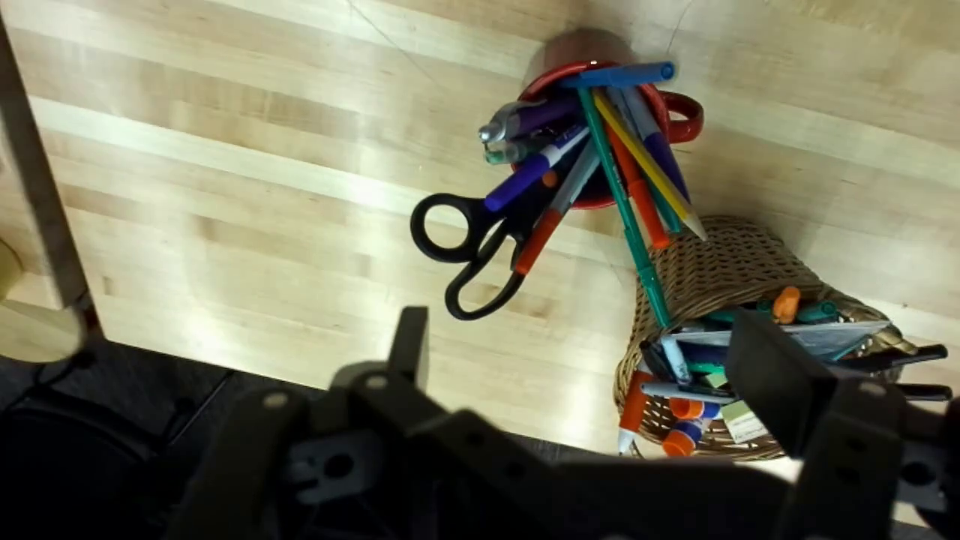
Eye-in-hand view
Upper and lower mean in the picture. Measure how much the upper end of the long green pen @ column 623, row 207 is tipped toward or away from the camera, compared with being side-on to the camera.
toward by 5°
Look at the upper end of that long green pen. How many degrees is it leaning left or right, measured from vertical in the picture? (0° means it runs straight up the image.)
left by 19°
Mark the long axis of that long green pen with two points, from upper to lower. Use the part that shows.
column 581, row 87 and column 665, row 327
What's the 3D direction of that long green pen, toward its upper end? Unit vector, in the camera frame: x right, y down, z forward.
(-0.36, -0.93, -0.10)
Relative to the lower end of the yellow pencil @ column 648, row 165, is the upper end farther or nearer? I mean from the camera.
farther
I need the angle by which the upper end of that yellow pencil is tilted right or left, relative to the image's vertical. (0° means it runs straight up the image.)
left by 38°
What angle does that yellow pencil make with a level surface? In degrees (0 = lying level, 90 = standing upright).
54°
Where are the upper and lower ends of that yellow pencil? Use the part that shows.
column 591, row 91 and column 706, row 239
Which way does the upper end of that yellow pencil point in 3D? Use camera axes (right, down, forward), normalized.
(-0.40, -0.79, 0.47)
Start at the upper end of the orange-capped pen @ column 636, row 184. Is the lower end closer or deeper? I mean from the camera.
closer
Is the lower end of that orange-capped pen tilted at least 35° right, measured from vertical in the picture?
no
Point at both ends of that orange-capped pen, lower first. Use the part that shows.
column 664, row 248 and column 607, row 121
